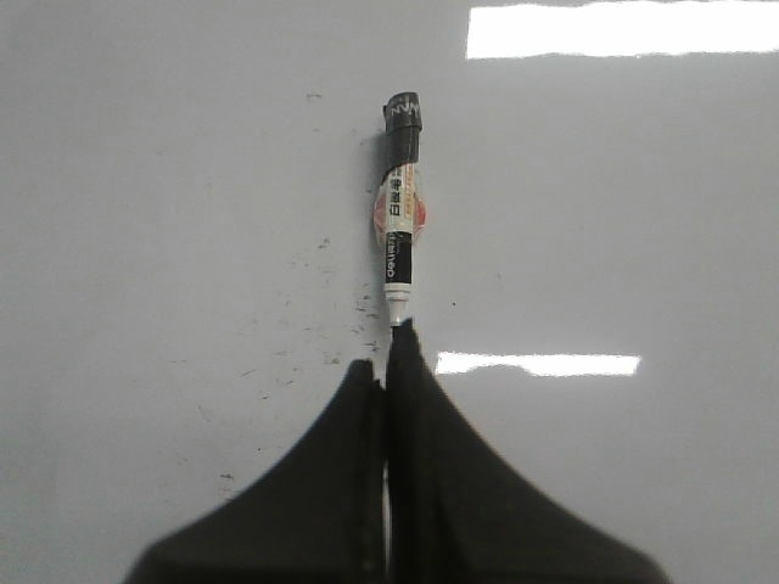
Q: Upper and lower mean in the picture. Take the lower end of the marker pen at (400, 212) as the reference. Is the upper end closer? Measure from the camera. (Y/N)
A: N
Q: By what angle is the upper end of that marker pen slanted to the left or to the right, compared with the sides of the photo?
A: right by 2 degrees
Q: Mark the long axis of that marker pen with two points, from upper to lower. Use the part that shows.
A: (403, 92) and (396, 326)
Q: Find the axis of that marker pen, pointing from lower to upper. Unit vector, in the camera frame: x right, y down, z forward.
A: (0.03, -0.99, 0.13)
